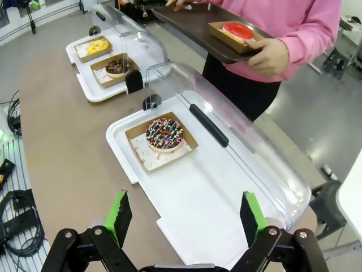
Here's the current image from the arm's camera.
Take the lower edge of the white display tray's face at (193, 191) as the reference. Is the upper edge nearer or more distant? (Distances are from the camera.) more distant
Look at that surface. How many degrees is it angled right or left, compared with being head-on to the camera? right by 9 degrees
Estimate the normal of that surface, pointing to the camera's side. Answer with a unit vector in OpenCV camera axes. (0.09, -0.58, -0.81)
